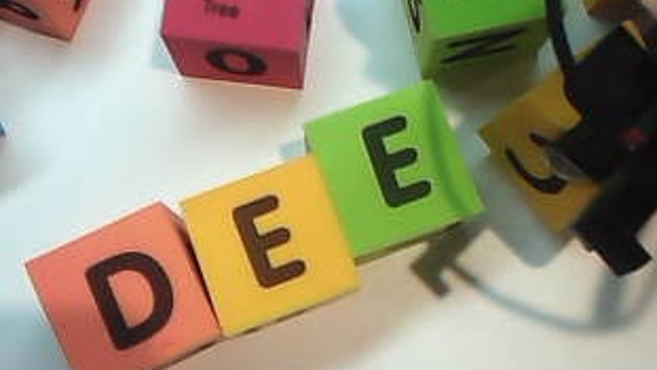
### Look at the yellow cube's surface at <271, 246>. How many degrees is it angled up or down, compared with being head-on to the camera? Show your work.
Normal (right, down, forward): (0.01, -0.17, -0.99)
Result: Up by 6°.

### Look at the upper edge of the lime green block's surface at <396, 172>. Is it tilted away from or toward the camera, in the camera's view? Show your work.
Normal (right, down, forward): (0.02, -0.15, -0.99)
Result: Away.

